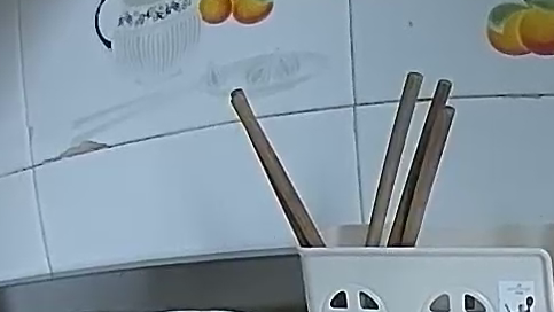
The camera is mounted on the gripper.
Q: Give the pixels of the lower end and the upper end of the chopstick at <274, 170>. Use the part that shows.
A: <316, 250> and <233, 90>
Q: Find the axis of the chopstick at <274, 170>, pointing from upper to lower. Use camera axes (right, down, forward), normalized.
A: (0.46, 0.87, 0.16)
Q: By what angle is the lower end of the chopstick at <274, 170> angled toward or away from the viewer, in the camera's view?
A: 10 degrees away
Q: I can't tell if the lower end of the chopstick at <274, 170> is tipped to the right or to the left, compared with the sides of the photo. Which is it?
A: right
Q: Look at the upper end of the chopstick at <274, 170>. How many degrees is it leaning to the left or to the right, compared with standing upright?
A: 20 degrees left
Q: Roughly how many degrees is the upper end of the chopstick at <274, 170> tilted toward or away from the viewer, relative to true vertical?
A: 6 degrees toward
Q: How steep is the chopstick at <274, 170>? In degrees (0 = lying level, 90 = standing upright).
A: 69 degrees
